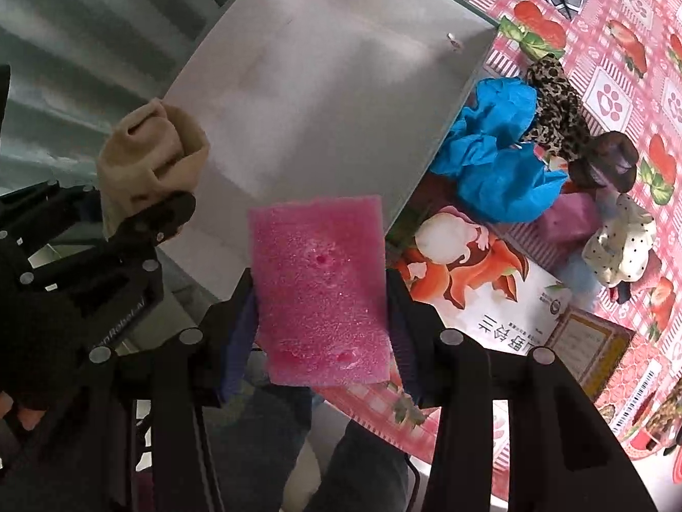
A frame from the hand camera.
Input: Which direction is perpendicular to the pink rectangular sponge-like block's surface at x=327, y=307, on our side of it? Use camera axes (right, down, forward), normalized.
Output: [-0.02, 0.14, -0.99]
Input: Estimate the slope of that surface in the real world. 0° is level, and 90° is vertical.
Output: 5°
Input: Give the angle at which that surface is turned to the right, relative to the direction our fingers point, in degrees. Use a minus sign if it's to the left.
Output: -5
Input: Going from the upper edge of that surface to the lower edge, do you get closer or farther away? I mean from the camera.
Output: farther away
